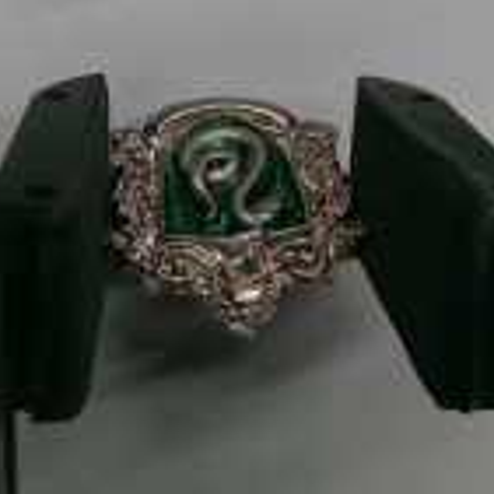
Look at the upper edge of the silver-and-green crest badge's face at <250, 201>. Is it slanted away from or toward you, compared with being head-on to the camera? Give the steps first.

Normal (right, down, forward): (0.16, -0.30, -0.94)
Result: Away

